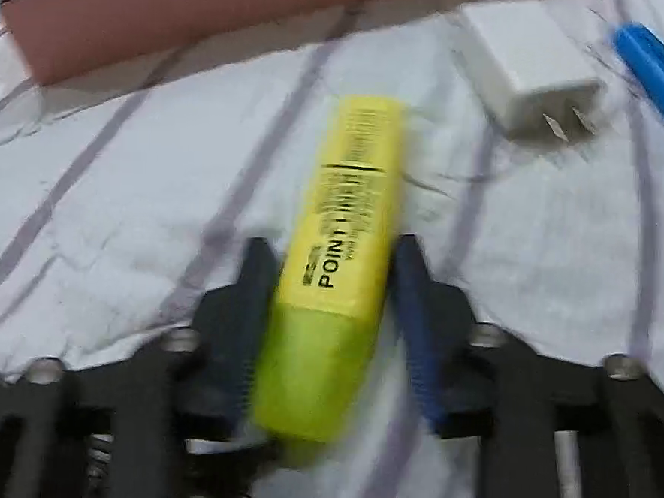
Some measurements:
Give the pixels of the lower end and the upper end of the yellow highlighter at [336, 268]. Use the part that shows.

[293, 437] and [374, 95]

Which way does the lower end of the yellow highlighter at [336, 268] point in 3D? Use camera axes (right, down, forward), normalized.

[-0.21, 0.88, -0.42]

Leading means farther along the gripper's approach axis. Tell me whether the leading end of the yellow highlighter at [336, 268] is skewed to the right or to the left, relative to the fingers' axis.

To the right.

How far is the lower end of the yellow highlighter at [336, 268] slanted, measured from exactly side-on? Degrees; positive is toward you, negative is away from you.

26

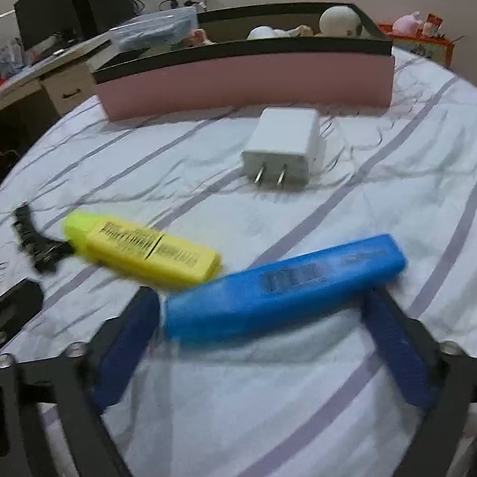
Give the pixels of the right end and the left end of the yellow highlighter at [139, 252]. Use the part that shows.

[217, 275] and [62, 225]

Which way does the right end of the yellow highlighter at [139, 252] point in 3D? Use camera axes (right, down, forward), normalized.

[0.93, 0.20, -0.30]

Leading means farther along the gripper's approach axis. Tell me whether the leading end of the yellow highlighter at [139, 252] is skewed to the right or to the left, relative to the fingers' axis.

To the left.

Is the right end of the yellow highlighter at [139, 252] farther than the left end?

No.

